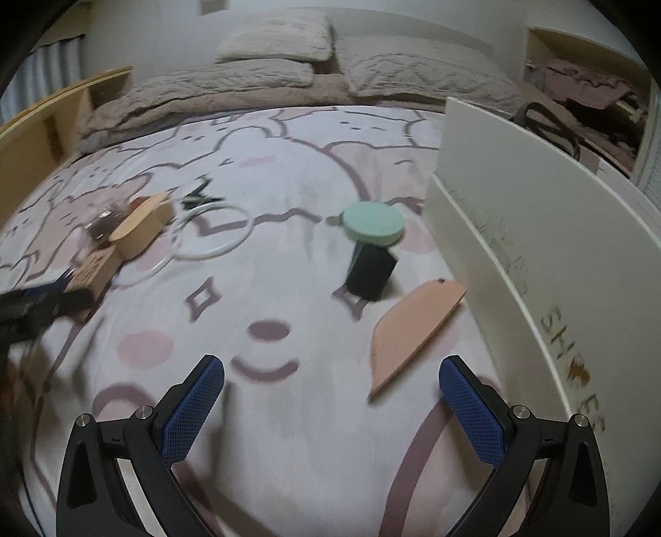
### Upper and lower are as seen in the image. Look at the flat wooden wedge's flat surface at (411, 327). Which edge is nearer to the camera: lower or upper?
The lower edge

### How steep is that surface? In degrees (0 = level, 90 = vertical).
1°

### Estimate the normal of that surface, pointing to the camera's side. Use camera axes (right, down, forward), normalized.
x=0.02, y=-0.69, z=-0.72

